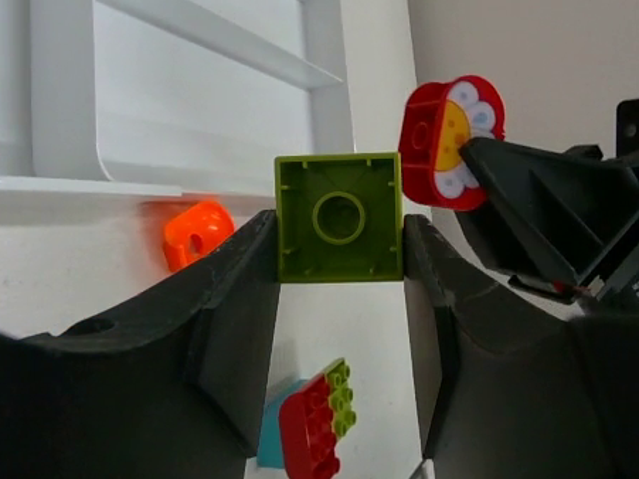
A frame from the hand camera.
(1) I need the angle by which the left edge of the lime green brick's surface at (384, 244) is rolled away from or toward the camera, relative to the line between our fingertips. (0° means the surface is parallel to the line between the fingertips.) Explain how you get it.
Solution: Normal (right, down, forward): [-0.19, -0.01, -0.98]
Line between the fingertips: [1.00, 0.00, -0.10]
Result: Away from the camera by 5°
